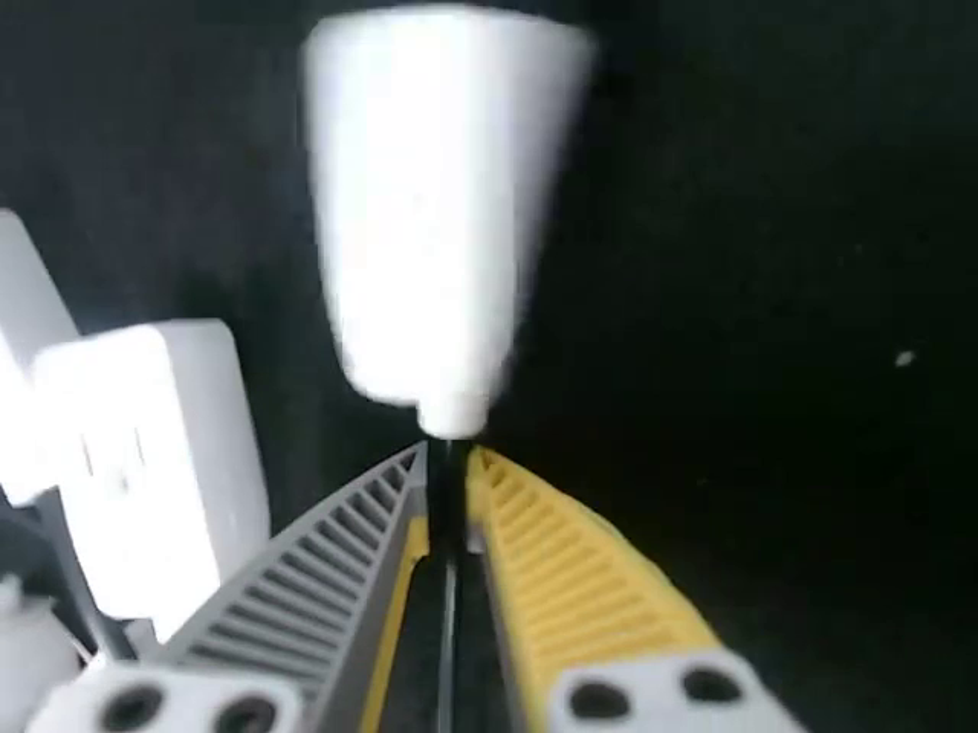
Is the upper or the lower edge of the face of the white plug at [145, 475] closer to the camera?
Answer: The upper edge.
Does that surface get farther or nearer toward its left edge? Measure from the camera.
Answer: Farther.
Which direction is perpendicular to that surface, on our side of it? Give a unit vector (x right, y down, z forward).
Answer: x=-0.27, y=0.20, z=-0.94
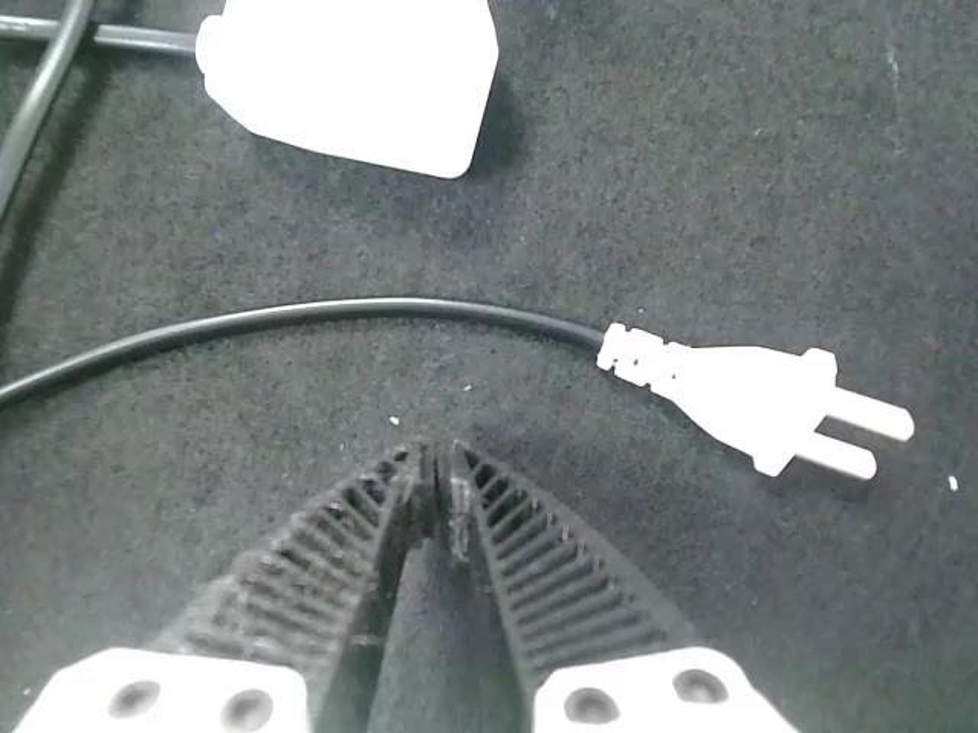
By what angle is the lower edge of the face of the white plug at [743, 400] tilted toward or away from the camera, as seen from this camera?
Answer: 3 degrees away from the camera.
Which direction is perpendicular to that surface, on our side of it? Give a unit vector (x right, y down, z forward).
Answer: x=-0.08, y=0.00, z=-1.00
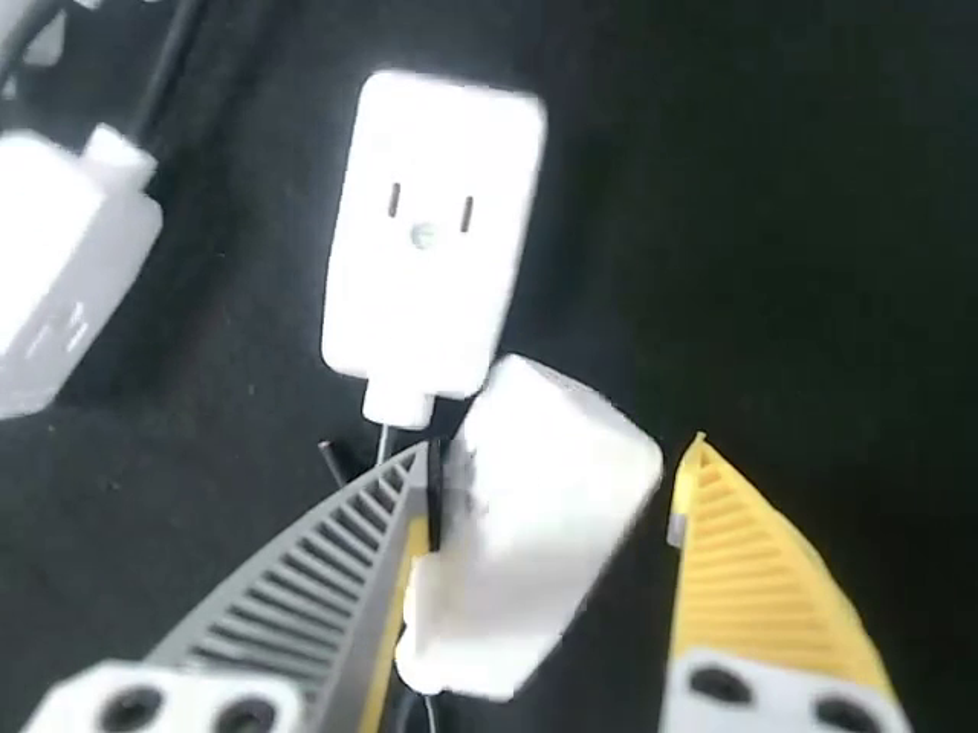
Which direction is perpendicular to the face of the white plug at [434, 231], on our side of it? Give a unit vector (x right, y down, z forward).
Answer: x=-0.02, y=0.16, z=-0.99
